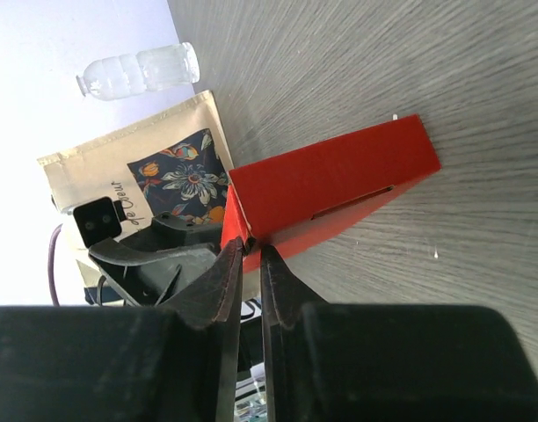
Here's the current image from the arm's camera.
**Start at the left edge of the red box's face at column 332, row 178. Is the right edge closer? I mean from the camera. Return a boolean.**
False

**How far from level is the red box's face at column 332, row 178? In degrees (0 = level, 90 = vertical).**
88 degrees

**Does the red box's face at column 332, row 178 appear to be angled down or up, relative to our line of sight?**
Up

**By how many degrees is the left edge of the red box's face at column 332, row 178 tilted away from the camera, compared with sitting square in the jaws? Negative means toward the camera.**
-7

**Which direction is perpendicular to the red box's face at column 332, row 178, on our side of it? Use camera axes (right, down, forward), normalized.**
(0.15, -0.18, -0.97)

